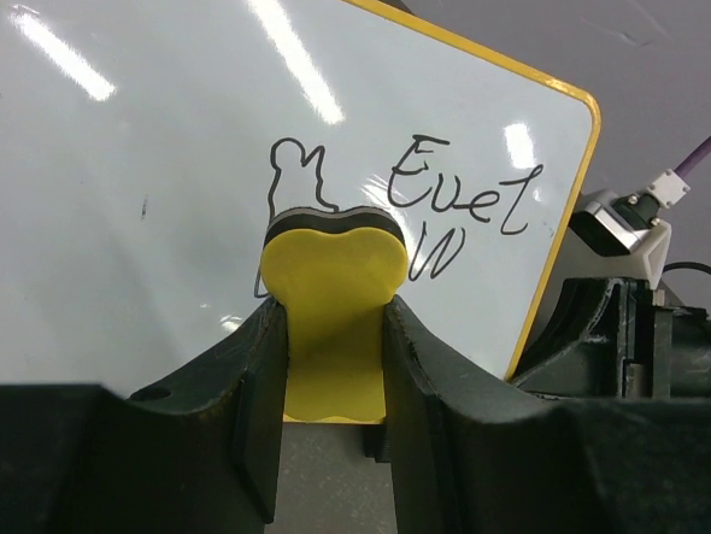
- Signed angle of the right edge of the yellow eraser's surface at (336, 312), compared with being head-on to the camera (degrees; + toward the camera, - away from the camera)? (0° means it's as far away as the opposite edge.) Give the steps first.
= Normal (right, down, forward): [0.05, 0.44, -0.90]
Result: -1
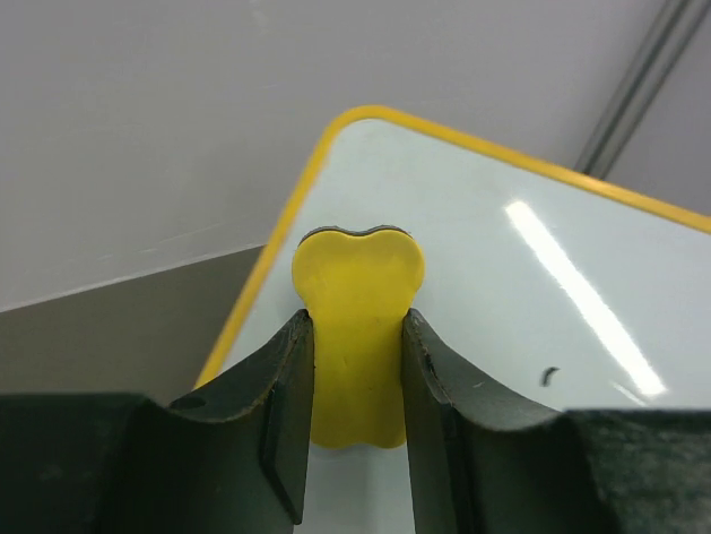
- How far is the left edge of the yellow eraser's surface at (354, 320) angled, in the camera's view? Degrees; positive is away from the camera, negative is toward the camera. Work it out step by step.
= Normal (right, down, forward): [-0.02, 0.15, -0.99]
Result: 1
